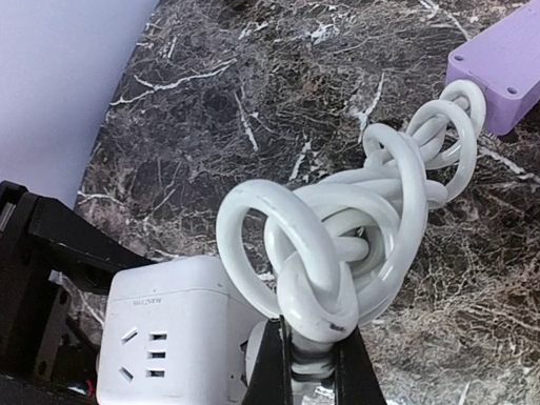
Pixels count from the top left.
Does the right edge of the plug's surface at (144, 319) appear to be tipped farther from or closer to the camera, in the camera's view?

closer

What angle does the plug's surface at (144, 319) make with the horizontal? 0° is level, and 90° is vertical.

19°

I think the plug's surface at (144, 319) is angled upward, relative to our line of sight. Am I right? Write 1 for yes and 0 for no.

1

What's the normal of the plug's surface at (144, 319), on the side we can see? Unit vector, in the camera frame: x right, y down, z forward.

(-0.45, -0.51, -0.73)

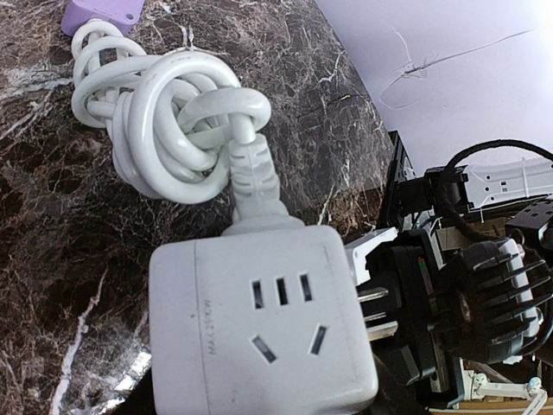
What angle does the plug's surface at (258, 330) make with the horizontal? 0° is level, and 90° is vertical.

49°

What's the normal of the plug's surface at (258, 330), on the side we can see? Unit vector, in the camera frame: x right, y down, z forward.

(0.04, -0.57, -0.82)

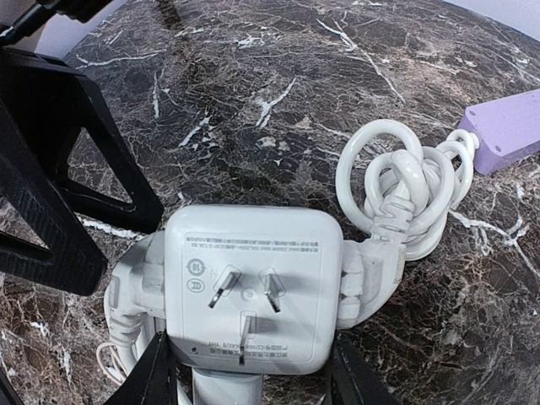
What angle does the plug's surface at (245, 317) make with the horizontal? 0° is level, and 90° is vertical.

26°

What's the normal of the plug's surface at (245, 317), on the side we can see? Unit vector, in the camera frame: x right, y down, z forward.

(-0.01, -0.02, -1.00)

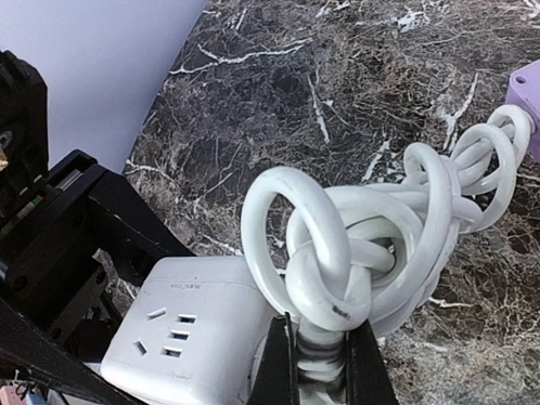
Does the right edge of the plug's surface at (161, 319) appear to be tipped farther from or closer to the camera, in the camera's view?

closer

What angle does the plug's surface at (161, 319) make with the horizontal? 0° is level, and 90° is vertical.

33°

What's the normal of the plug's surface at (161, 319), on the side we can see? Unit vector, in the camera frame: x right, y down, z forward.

(-0.40, -0.72, -0.56)

